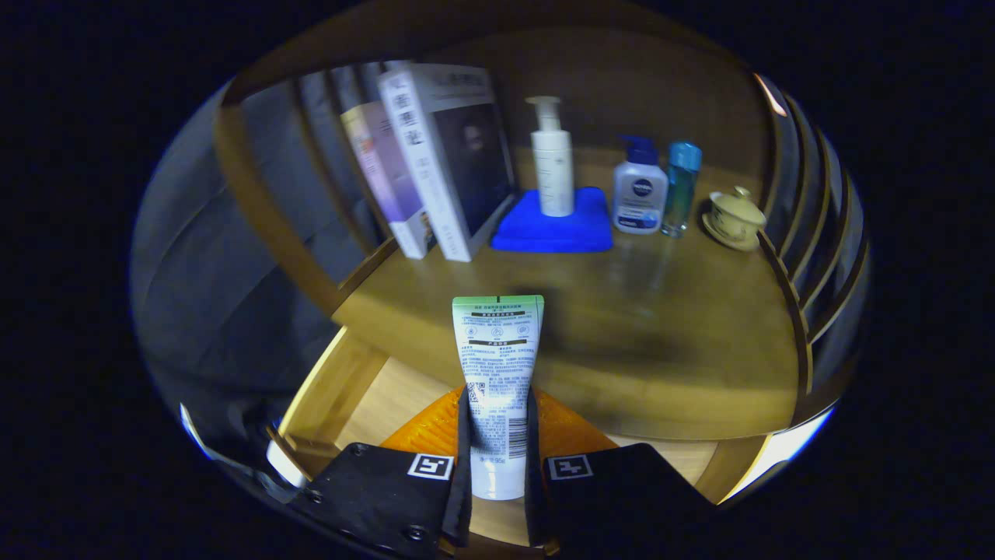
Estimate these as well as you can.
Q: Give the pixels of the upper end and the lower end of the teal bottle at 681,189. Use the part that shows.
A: 685,141 and 672,237
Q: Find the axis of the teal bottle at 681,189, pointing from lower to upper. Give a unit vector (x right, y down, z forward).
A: [-0.25, -0.66, -0.71]
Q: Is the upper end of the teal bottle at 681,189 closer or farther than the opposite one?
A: Closer.
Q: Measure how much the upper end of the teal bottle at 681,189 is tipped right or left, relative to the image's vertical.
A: Right by 8 deg.
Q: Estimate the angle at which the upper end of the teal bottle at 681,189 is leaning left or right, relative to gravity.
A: Left by 2 deg.
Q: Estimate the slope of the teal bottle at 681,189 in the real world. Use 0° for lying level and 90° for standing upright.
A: 87 deg.
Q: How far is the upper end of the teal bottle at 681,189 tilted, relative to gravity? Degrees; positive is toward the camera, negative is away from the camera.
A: 2
